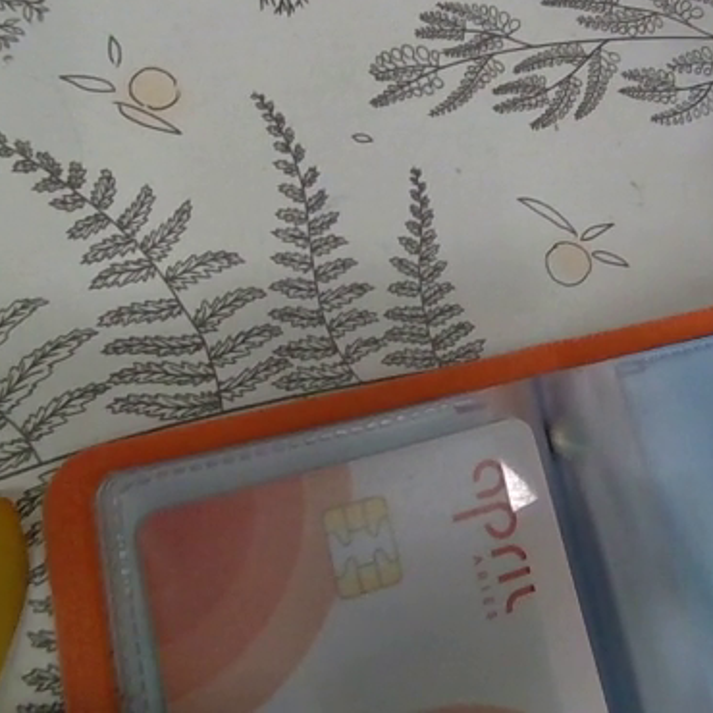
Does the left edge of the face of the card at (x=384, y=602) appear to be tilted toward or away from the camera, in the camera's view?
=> toward
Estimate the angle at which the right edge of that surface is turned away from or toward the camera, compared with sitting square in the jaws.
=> away by 11°
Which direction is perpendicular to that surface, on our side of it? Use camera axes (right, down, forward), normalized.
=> (0.14, -0.12, -0.98)
